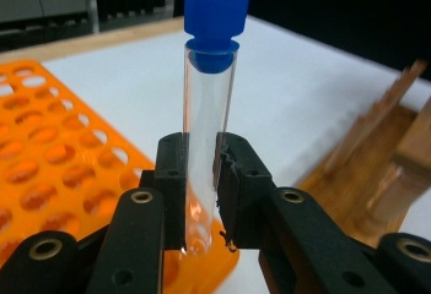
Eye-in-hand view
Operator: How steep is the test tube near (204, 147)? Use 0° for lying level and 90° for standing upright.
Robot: 79°.
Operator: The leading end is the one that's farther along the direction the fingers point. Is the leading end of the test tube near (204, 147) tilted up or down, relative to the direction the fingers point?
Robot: Down.
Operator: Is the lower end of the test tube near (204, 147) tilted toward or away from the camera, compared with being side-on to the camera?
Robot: Away.
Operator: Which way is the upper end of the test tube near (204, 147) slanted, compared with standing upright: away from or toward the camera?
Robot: Away.
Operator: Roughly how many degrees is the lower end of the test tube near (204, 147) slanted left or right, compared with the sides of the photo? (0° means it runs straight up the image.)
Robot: Left by 4°.
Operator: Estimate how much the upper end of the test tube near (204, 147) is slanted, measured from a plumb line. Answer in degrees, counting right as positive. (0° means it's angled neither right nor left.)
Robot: -7
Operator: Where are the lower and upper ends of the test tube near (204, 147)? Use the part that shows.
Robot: (196, 254) and (211, 40)
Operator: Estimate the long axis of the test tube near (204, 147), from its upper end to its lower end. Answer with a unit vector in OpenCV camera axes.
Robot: (-0.08, 0.84, 0.54)
